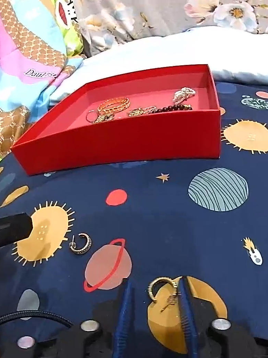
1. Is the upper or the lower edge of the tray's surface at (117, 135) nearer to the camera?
the upper edge
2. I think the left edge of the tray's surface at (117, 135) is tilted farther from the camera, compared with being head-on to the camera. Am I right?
yes
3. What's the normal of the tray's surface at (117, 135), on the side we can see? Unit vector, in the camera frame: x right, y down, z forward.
x=-0.21, y=0.69, z=-0.69
